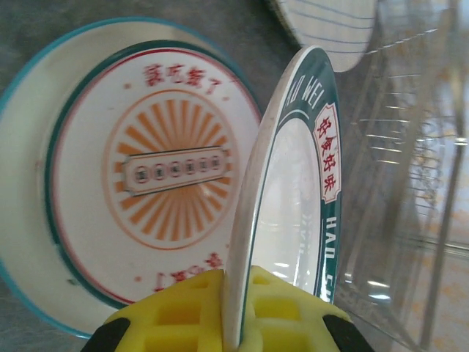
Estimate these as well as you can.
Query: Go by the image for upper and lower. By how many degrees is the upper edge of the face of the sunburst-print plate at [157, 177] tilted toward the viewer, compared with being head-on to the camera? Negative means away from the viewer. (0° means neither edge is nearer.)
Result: 6
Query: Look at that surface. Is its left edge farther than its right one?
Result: Nope
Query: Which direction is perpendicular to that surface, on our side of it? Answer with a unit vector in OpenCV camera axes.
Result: [0.70, 0.09, -0.71]
